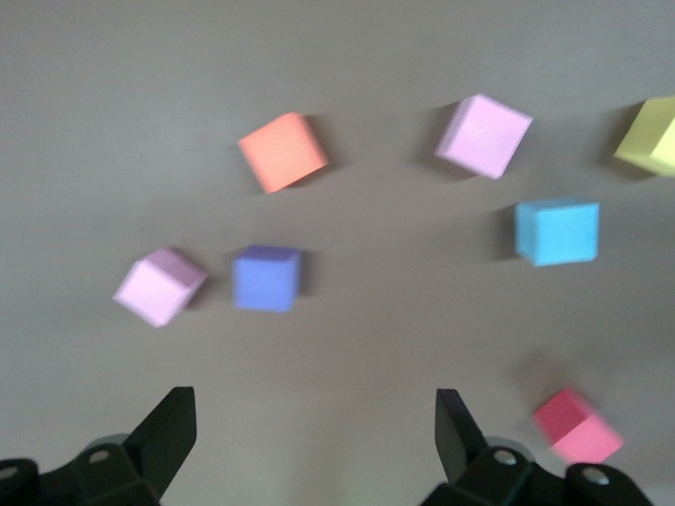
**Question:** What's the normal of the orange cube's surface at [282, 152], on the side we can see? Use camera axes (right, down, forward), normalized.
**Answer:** (-0.05, 0.26, -0.96)

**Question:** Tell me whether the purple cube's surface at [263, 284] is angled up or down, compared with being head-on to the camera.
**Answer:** down

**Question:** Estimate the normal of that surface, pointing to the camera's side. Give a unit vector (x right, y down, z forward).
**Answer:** (-0.06, 0.26, -0.96)

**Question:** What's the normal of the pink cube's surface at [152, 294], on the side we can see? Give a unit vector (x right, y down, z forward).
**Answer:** (-0.05, 0.27, -0.96)

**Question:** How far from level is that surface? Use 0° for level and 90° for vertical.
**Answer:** 0 degrees

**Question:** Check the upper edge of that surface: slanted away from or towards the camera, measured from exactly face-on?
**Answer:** towards

